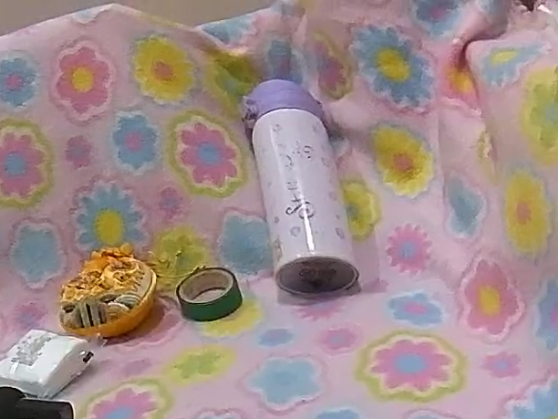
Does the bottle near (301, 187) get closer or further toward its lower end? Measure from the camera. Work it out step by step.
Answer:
Ends: lower (318, 296); upper (279, 79)
Axis, upper to lower (right, down, forward): [0.09, 0.83, -0.56]
Result: Closer.
